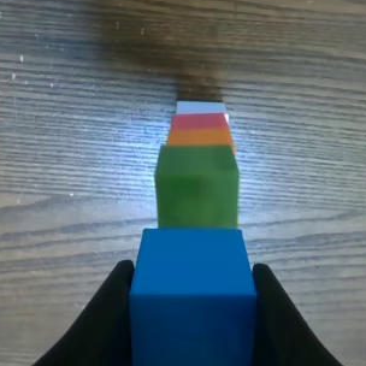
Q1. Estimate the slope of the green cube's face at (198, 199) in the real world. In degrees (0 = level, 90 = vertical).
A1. 7 deg.

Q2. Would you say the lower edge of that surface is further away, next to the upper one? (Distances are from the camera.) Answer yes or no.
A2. Yes.

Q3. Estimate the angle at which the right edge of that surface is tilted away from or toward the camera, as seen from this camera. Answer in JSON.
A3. {"direction": "away", "degrees": 5}

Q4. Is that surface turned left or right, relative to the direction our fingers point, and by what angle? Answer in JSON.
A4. {"direction": "right", "degrees": 4}

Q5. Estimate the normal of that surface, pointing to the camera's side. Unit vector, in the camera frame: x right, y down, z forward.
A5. (0.05, 0.29, -0.96)

